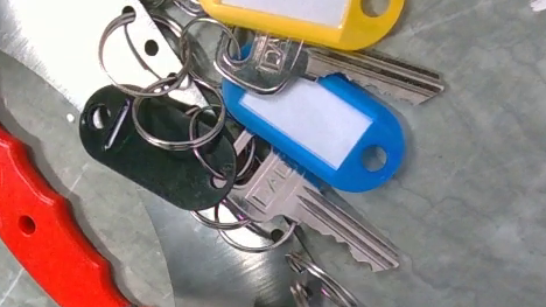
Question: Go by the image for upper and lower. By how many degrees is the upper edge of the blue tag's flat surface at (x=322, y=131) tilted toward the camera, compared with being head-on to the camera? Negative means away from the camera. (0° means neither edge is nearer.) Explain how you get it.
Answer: Normal (right, down, forward): [-0.22, 0.08, -0.97]
Result: 2

